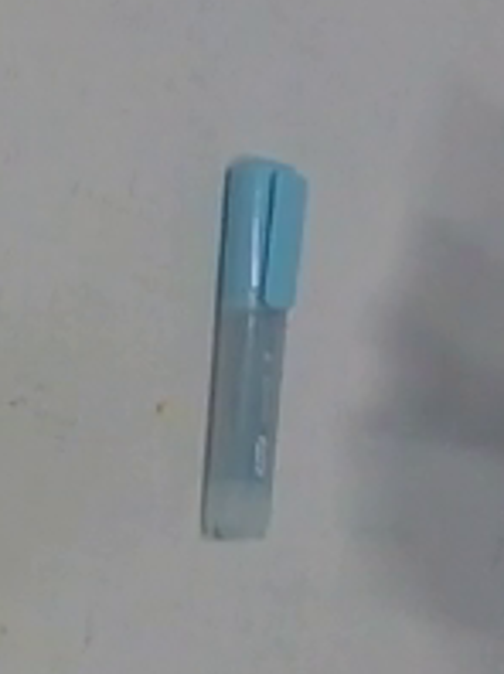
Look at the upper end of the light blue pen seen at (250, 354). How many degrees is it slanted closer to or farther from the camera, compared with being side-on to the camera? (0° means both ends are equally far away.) Farther from the camera by 2°
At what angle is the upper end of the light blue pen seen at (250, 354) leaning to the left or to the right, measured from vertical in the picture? To the right by 5°
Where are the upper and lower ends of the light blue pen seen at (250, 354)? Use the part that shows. (268, 157) and (233, 540)
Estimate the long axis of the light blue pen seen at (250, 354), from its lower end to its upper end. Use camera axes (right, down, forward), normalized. (0.06, -1.00, 0.04)
